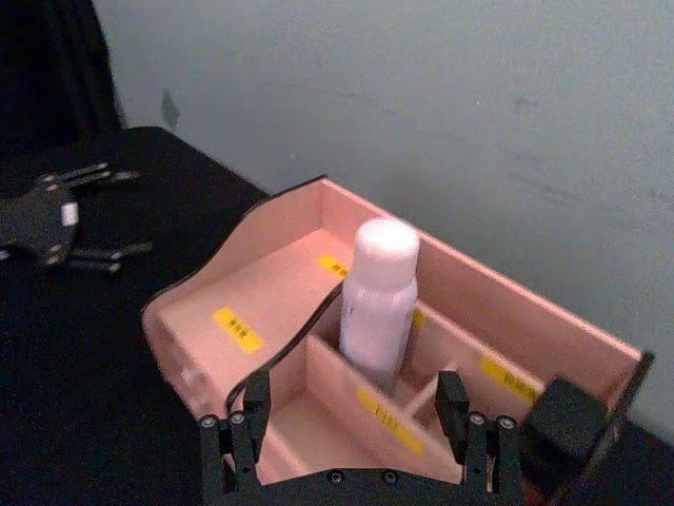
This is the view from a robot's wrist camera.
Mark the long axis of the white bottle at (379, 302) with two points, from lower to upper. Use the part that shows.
(366, 387) and (390, 219)
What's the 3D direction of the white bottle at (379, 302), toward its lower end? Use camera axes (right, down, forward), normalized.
[-0.06, 0.84, 0.54]
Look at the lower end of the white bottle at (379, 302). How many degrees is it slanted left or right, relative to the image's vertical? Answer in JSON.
{"direction": "left", "degrees": 8}
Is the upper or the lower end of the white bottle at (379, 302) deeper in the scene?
the lower end
